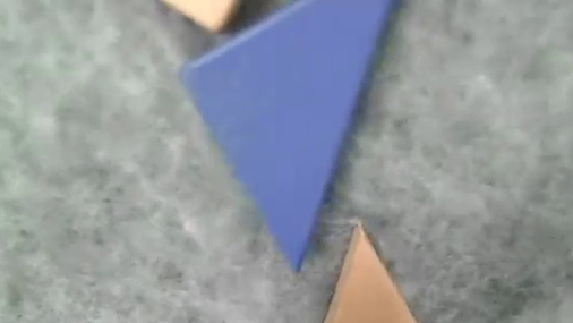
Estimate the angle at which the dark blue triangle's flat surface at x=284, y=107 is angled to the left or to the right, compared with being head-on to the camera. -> Right by 1 degree
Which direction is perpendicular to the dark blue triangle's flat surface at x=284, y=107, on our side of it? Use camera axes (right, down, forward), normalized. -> (0.02, 0.21, -0.98)
